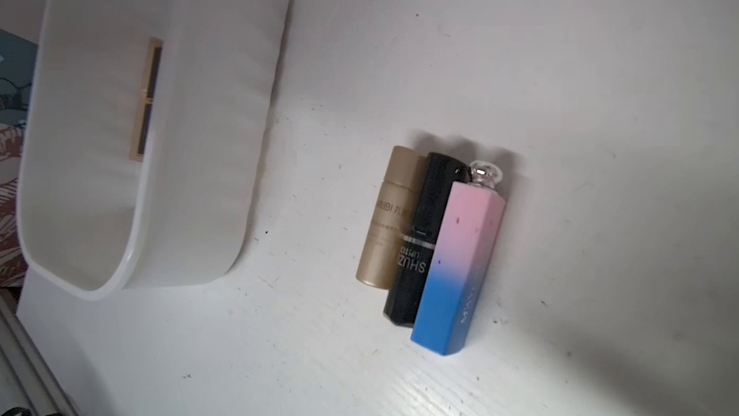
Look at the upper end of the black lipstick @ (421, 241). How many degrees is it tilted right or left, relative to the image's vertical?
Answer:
16° right
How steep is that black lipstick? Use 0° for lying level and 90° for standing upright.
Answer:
1°
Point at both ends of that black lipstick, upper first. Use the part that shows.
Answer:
(445, 155) and (397, 325)
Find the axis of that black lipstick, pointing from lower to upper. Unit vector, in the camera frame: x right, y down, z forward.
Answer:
x=0.30, y=-0.96, z=0.02
